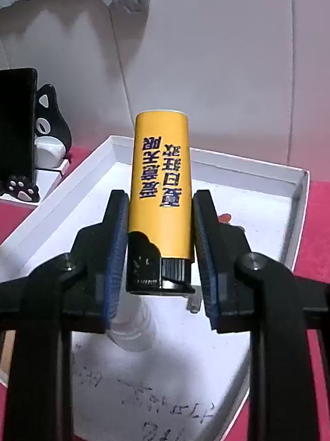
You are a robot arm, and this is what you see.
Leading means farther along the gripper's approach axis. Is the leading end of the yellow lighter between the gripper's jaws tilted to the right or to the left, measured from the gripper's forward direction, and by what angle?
To the left by 2 degrees.
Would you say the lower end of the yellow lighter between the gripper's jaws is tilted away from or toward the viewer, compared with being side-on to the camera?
Toward the viewer.
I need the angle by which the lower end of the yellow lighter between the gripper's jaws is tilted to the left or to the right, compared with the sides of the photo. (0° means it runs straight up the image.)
To the right by 1 degree.
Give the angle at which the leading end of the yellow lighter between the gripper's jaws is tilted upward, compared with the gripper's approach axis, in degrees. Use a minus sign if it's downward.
36
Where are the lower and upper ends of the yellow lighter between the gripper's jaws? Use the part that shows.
(161, 294) and (157, 110)
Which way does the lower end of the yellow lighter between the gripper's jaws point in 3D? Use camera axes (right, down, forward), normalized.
(0.03, 0.94, -0.35)
